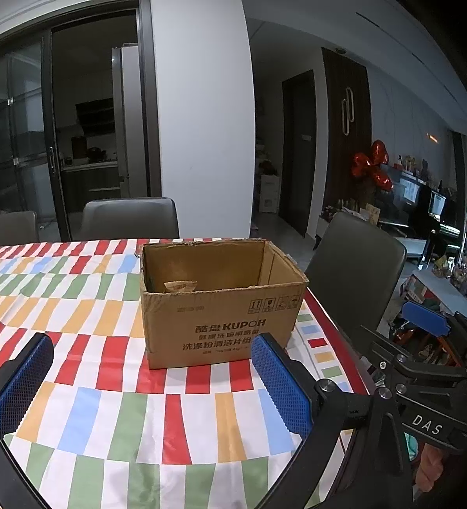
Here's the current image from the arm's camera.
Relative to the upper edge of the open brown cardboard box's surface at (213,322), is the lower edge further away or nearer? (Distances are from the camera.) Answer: Further away
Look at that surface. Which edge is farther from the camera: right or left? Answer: The right edge
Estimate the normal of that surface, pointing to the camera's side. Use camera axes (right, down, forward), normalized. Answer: (0.31, 0.46, -0.83)
